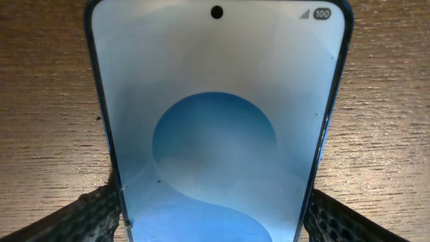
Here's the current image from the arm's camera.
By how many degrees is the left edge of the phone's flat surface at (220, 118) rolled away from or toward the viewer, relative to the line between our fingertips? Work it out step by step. Normal (right, down, forward): (-0.02, 0.41, -0.91)
Line between the fingertips: (1.00, 0.01, 0.00)
Result: 1 degree away
